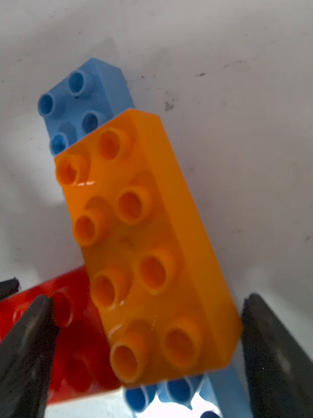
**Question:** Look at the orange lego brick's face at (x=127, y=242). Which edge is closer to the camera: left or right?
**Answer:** the right edge

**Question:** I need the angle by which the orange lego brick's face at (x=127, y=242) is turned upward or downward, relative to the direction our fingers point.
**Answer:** upward by 35°

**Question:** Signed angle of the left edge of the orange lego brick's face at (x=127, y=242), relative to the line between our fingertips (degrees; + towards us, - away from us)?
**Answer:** -23

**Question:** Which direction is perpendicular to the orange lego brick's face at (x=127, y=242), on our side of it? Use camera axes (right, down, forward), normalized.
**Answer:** [-0.37, 0.07, -0.93]

